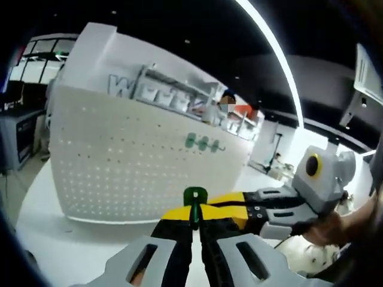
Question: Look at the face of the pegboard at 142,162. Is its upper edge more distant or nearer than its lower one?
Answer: nearer

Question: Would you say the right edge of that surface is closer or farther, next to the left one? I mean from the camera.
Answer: farther

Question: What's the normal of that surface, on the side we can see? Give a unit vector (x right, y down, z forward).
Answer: (0.53, 0.31, -0.79)

